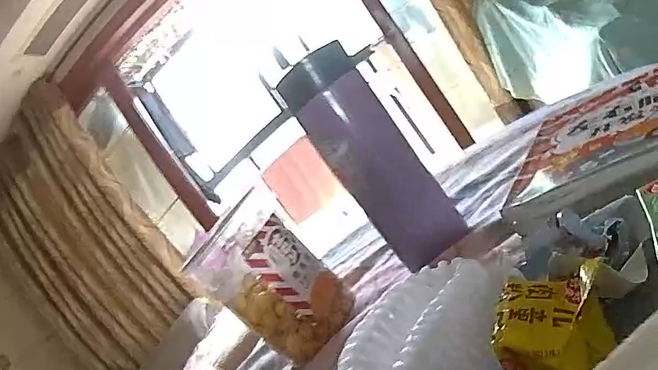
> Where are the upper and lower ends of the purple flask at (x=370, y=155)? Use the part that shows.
(x=306, y=55) and (x=439, y=255)
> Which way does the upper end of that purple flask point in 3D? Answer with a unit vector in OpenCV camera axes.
[-0.60, -0.80, -0.05]
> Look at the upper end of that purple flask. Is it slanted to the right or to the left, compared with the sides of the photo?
left
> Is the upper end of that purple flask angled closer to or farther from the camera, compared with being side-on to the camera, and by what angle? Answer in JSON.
{"direction": "closer", "degrees": 4}
